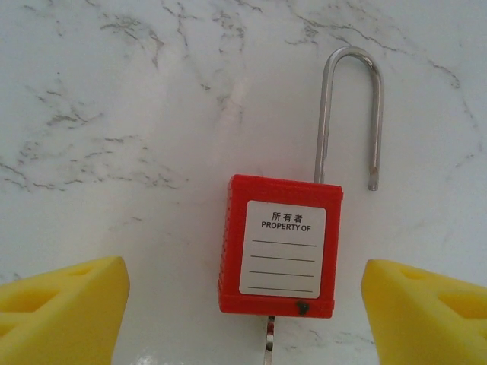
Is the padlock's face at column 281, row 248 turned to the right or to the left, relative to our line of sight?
Right.
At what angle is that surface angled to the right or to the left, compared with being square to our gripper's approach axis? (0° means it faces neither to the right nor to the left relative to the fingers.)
Right by 9 degrees.
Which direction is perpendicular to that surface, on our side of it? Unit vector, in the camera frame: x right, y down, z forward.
(0.12, -0.05, -0.99)
